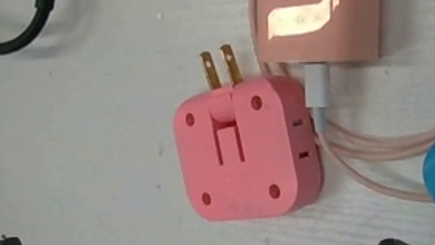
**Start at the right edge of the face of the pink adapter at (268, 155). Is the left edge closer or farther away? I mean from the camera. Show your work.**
Normal (right, down, forward): (-0.69, 0.11, -0.72)
Result: farther away

